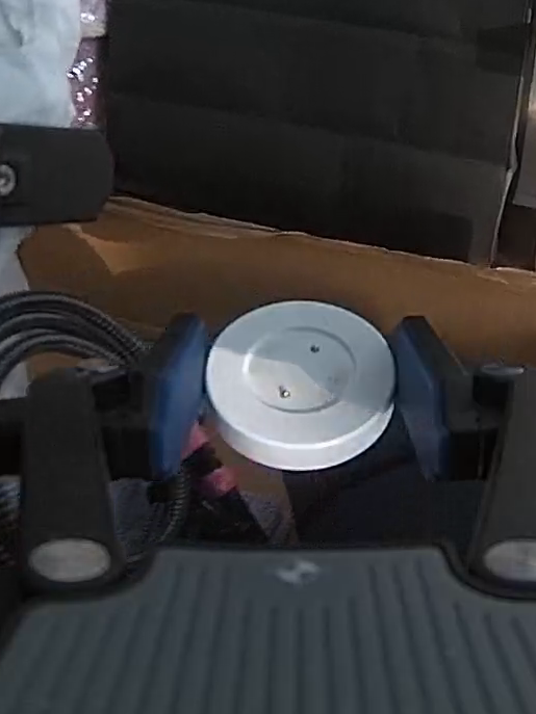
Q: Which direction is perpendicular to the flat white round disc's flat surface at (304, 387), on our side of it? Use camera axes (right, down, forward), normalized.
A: (-0.04, -0.62, -0.78)
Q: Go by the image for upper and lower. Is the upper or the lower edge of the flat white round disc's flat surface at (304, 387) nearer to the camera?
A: The lower edge
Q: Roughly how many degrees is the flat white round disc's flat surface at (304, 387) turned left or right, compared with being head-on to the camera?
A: 1 deg left
